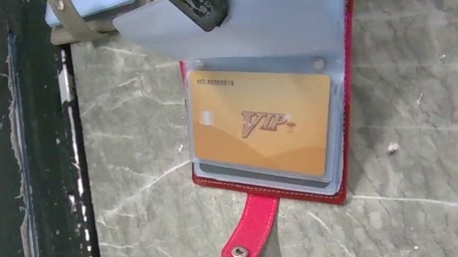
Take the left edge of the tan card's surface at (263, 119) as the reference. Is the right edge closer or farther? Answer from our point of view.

Closer.

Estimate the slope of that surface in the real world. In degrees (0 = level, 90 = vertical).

27 deg.

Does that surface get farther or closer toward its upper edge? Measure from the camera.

Closer.

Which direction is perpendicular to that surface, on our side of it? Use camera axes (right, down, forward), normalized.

[-0.48, 0.22, -0.85]

